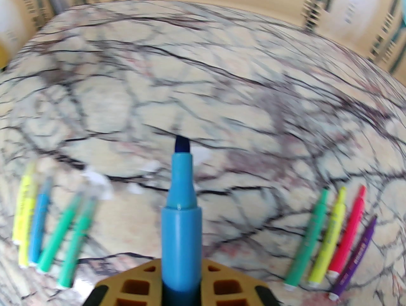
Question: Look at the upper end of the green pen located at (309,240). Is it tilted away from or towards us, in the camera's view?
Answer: away

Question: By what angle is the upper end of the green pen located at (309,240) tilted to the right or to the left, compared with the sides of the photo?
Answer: 22° right

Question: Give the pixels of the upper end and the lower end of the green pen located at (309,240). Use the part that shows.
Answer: (326,188) and (286,289)

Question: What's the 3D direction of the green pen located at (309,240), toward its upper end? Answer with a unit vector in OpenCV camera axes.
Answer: [0.47, -0.80, 0.38]

